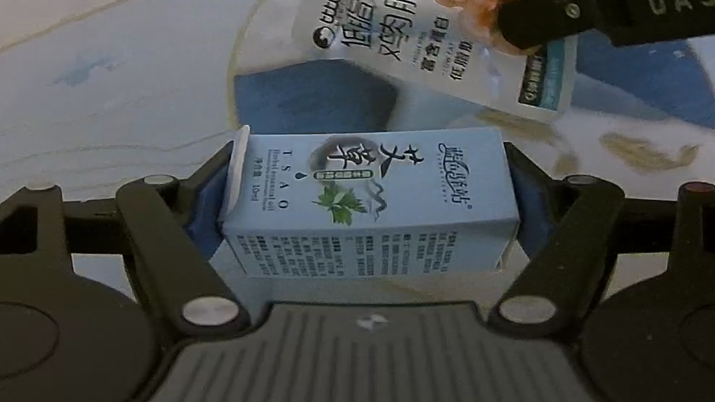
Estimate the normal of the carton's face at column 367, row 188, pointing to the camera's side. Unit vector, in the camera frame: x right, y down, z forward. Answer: (-0.03, -0.49, -0.87)
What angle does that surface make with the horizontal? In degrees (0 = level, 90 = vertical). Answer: 5 deg
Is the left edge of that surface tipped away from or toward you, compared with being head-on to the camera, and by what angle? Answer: Away from me by 1 deg
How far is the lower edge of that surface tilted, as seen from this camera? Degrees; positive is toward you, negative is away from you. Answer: 31
